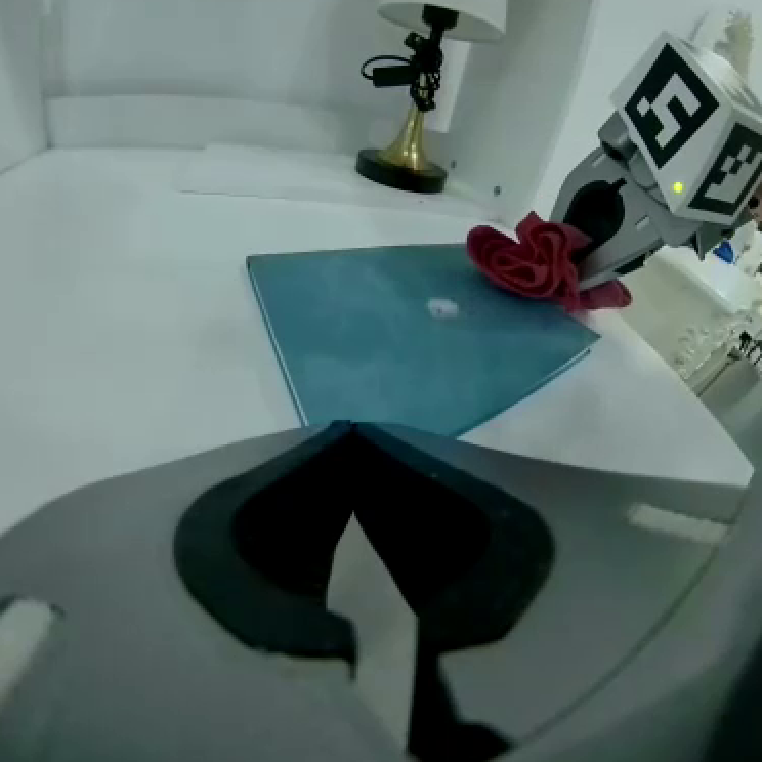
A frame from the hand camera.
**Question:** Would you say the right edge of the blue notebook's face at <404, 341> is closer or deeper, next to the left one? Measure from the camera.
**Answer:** deeper

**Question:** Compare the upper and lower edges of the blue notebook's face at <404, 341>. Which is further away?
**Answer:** upper

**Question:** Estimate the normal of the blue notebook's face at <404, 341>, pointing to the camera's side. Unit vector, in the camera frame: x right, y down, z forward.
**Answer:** [0.26, -0.59, -0.76]

